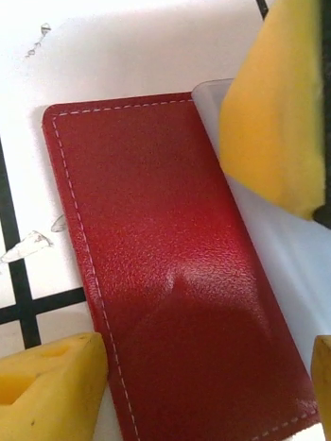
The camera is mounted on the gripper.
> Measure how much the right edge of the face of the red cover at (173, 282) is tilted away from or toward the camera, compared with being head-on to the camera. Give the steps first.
Normal (right, down, forward): [0.15, -0.25, -0.95]
Result: 10° away from the camera
